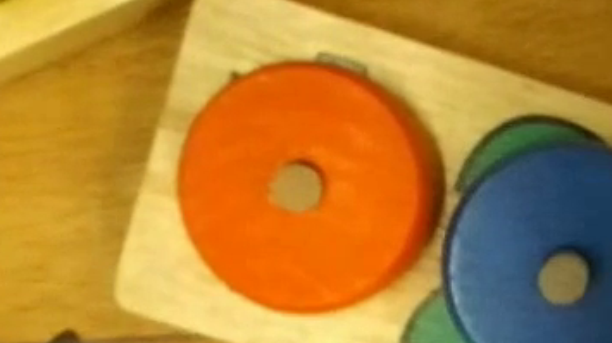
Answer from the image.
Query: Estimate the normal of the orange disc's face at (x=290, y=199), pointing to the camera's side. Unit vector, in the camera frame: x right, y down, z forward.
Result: [-0.19, -0.07, -0.98]
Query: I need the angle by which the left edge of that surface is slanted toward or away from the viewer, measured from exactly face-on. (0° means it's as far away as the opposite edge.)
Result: 12 degrees away
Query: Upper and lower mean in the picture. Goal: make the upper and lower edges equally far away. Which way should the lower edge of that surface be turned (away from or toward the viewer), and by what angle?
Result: turn it 3 degrees away from the viewer
